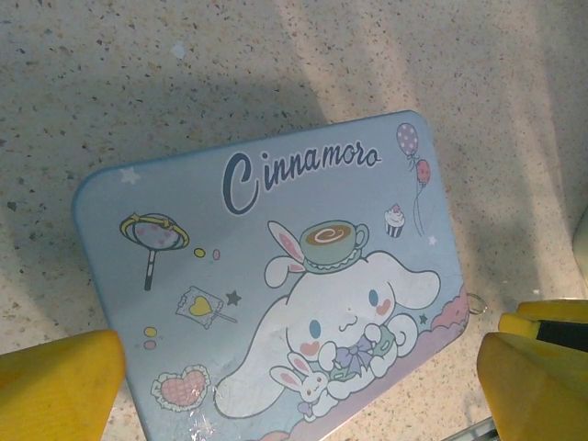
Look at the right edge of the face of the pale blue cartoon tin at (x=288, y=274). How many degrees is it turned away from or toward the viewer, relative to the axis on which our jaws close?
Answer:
32 degrees away from the viewer
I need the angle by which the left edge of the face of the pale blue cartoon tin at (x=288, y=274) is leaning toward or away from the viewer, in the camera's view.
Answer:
30 degrees toward the viewer
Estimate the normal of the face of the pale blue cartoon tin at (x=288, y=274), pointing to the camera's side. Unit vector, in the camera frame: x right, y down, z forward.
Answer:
[0.51, -0.03, -0.86]
